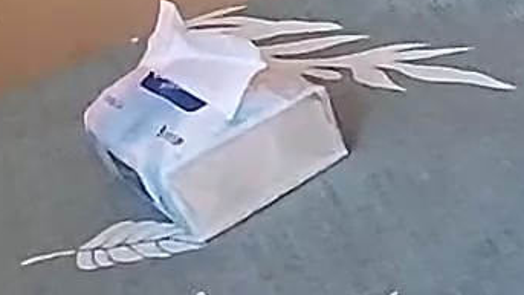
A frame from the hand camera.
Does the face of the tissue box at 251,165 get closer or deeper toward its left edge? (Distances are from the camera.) closer
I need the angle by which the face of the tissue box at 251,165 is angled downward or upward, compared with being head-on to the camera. down by 13 degrees
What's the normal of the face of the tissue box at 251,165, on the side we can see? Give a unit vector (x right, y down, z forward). x=0.43, y=0.20, z=-0.88
